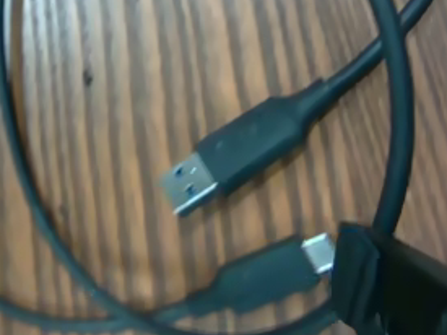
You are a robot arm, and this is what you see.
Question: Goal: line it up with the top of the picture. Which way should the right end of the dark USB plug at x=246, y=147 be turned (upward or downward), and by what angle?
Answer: Turn it down by 35 degrees.

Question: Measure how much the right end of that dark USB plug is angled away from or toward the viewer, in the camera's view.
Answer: 0 degrees.

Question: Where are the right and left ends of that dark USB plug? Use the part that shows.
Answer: x=327, y=90 and x=167, y=202

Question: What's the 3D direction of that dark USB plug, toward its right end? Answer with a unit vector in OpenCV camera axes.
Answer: (0.81, -0.58, -0.05)

